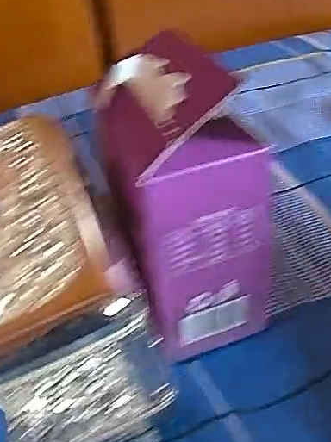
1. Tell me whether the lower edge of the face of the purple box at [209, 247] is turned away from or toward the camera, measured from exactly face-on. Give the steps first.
Normal (right, down, forward): [0.34, 0.53, -0.78]
Result: away
